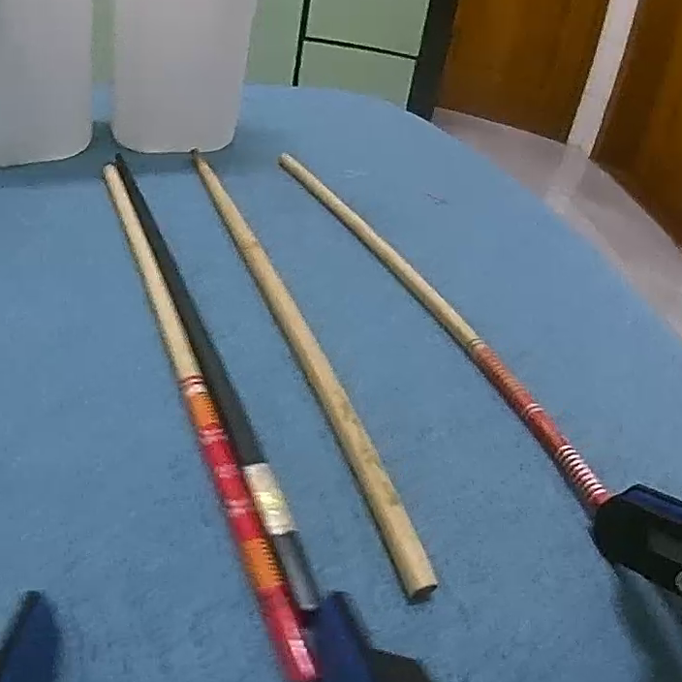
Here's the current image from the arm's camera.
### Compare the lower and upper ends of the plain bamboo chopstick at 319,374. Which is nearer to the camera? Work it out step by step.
Ends: lower 427,598; upper 194,159
Axis, upper to lower (right, down, forward): [0.39, 0.64, -0.66]
Result: the lower end

